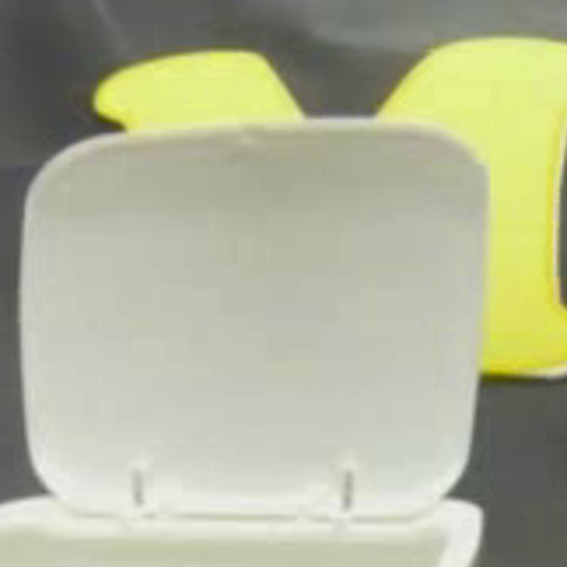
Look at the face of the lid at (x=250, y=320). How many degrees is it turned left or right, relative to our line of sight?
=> 13° left
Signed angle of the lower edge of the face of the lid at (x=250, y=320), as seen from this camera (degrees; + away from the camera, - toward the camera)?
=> -2
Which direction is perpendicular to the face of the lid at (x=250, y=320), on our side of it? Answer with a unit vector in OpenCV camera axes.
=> (-0.20, -0.07, -0.98)
